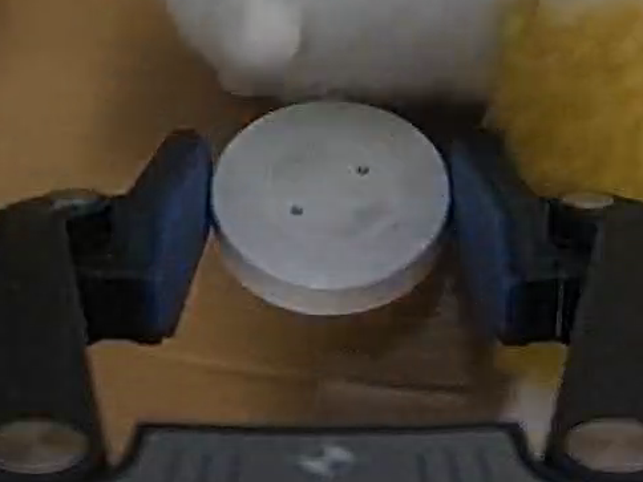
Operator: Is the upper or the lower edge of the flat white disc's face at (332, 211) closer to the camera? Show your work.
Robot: Normal (right, down, forward): (-0.03, -0.47, -0.88)
Result: Lower
